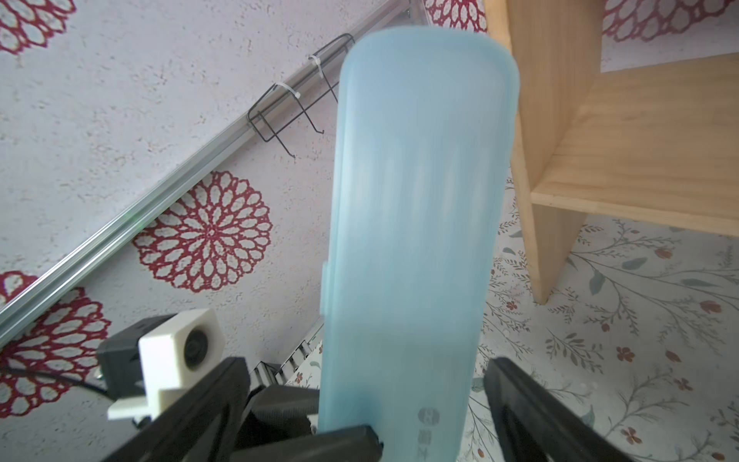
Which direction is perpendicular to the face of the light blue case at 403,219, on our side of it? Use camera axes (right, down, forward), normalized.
(-0.02, 0.20, -0.98)

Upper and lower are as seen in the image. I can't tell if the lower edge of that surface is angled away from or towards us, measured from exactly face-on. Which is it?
away

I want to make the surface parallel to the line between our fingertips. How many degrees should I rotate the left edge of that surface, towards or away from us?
turn it towards us by 1 deg

